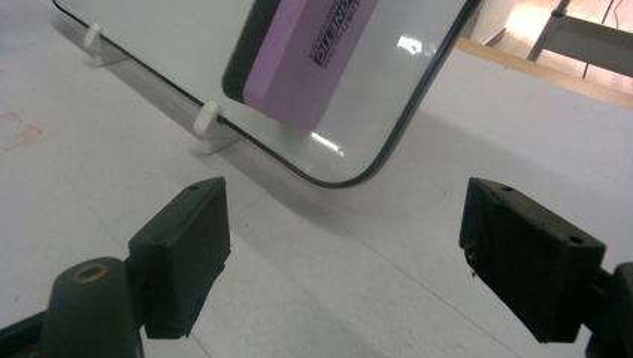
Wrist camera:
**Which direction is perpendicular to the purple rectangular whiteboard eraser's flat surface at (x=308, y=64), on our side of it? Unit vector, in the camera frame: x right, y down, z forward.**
x=0.75, y=0.46, z=-0.48

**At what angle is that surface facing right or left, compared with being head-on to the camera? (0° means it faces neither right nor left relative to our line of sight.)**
right by 50 degrees

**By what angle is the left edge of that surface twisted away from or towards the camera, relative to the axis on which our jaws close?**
towards the camera by 48 degrees

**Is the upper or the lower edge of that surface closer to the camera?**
the upper edge

